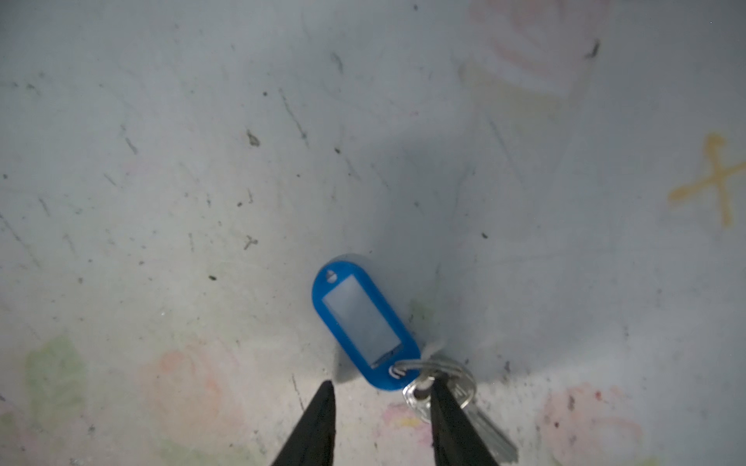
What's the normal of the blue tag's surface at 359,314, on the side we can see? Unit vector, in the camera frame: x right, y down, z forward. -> x=-0.11, y=0.22, z=-0.97
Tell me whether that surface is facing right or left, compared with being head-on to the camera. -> left
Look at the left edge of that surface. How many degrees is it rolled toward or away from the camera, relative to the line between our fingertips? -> 6° away
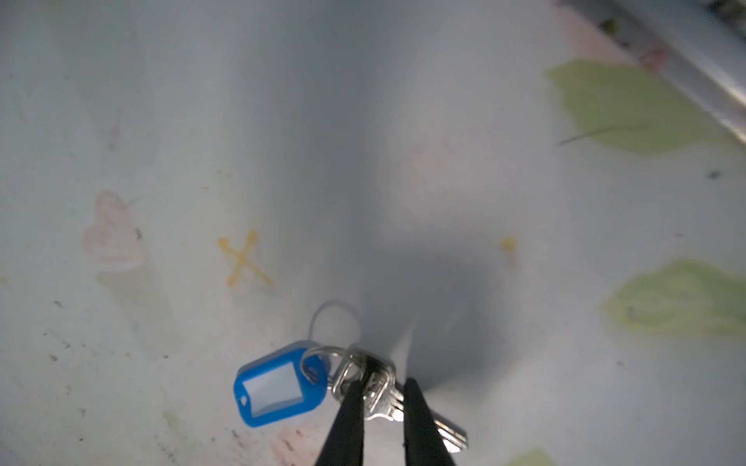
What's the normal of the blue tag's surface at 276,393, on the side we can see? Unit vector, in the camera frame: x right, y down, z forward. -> x=-0.28, y=0.14, z=-0.95
